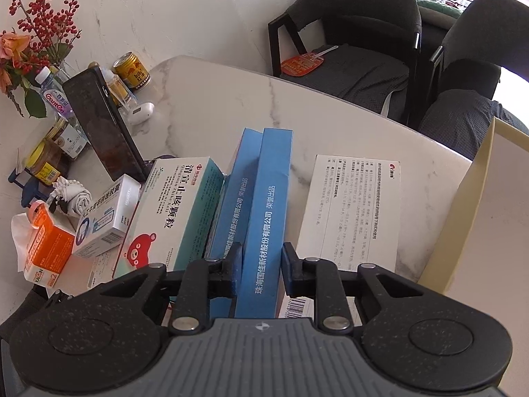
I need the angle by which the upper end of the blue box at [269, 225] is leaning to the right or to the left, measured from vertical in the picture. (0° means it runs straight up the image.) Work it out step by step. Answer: Ends: upper [278, 128]; lower [259, 320]
Result: 6° right
